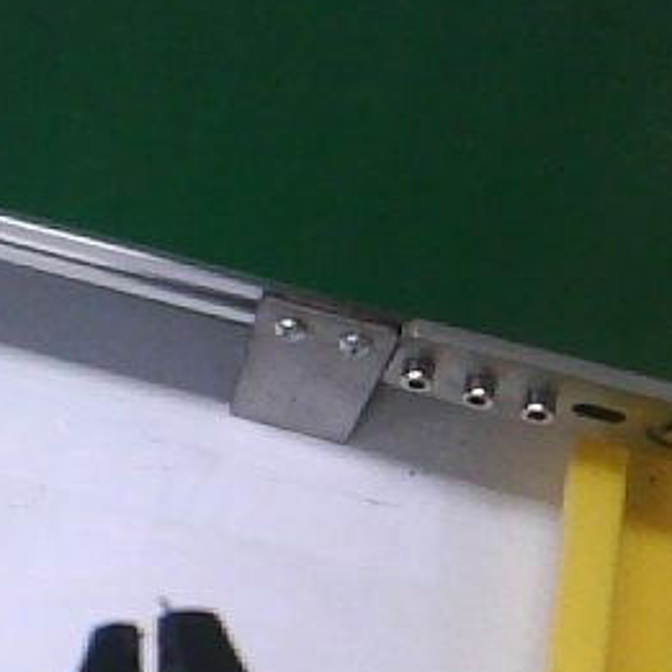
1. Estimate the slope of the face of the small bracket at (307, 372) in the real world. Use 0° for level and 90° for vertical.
89 deg
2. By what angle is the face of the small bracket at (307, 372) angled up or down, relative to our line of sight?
63 deg down
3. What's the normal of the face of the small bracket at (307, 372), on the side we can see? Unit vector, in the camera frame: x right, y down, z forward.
x=-0.19, y=0.86, z=-0.48
